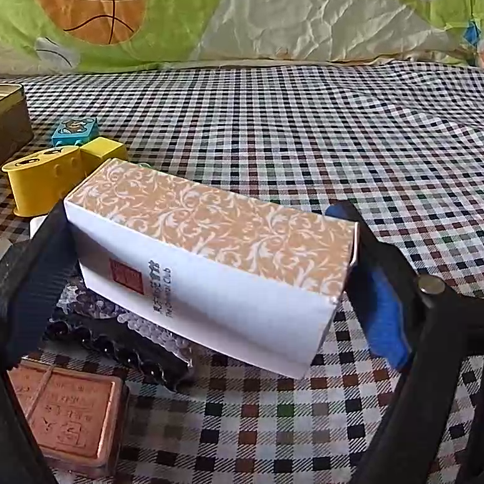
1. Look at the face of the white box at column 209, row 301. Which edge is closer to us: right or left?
right
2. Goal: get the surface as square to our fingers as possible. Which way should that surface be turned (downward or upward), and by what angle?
turn it up by 6°
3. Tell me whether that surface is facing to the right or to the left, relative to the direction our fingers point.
left
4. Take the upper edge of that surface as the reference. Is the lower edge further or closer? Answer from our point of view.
further
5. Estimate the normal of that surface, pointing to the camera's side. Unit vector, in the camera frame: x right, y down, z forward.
x=-0.35, y=0.60, z=-0.72
